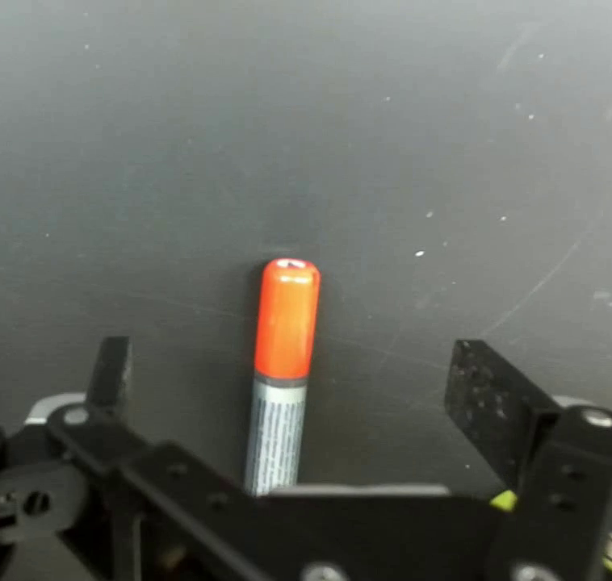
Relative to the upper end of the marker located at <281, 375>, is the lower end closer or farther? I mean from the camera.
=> farther
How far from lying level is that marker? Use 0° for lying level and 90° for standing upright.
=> 0°
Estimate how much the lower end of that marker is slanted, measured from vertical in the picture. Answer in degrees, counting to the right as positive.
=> -5
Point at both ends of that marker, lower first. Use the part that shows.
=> <271, 497> and <291, 258>
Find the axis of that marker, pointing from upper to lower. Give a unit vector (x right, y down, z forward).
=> [-0.09, 0.96, 0.27]
